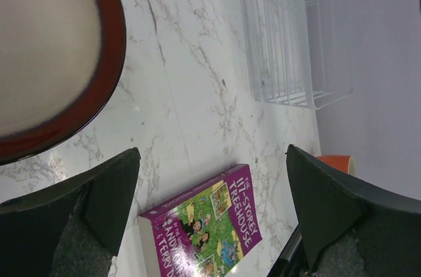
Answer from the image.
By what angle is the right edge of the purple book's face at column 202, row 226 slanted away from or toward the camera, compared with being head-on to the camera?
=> Away by 49 degrees
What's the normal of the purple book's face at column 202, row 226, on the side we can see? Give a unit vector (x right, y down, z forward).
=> x=0.76, y=-0.01, z=-0.65
